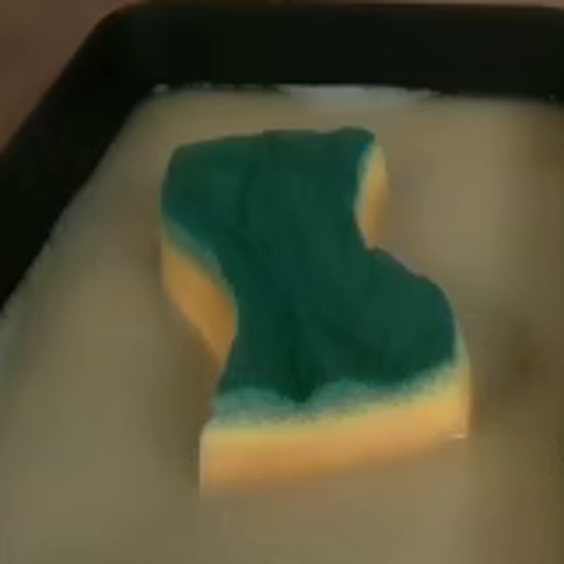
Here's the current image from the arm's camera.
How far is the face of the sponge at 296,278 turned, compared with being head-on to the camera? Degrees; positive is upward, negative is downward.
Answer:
48
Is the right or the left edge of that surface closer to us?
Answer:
Right
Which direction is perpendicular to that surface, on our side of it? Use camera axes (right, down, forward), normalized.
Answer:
(-0.12, -0.74, -0.66)
